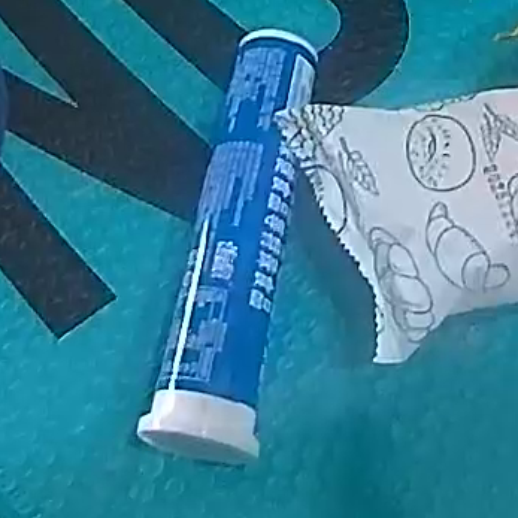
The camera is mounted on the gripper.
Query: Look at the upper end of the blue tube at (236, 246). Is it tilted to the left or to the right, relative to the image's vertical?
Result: Right.
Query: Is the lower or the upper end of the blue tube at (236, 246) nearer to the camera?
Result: Lower.
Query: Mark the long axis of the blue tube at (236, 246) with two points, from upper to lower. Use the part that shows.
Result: (274, 29) and (199, 459)
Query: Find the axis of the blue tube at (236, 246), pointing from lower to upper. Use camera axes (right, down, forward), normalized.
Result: [0.15, -0.92, 0.37]
